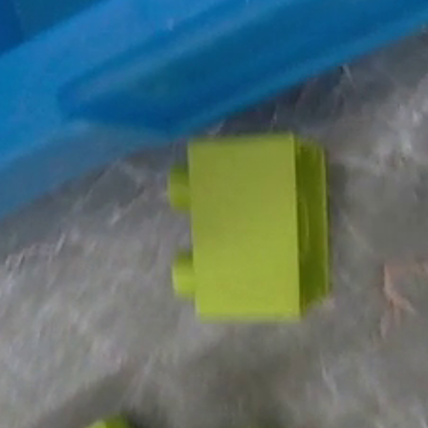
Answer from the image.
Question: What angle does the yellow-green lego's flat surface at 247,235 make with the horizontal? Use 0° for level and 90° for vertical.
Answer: 1°

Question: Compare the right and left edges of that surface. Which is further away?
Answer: left

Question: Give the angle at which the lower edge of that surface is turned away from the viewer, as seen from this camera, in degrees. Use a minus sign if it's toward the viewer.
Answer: 2

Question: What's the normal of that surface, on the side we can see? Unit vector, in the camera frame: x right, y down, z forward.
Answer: (-0.28, 0.00, -0.96)

